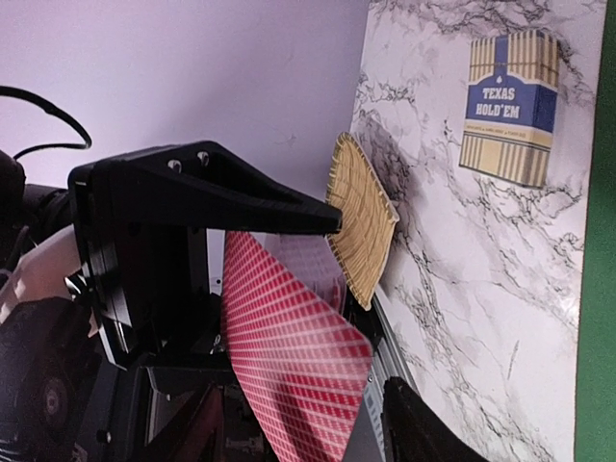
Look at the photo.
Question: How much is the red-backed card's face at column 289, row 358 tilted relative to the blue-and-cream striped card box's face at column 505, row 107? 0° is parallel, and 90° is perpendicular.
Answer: 16°

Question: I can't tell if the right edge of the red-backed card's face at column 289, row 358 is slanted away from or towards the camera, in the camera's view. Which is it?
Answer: towards

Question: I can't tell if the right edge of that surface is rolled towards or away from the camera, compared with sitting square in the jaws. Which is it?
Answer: towards

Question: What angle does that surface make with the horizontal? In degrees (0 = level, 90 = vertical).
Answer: 17°

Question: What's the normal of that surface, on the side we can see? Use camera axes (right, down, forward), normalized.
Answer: x=-0.87, y=0.00, z=-0.49

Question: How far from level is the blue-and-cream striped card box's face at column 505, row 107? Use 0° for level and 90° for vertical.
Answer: 1°

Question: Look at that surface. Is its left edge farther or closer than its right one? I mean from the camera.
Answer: farther

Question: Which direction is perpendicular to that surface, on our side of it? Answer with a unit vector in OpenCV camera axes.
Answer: x=-0.98, y=-0.02, z=-0.22

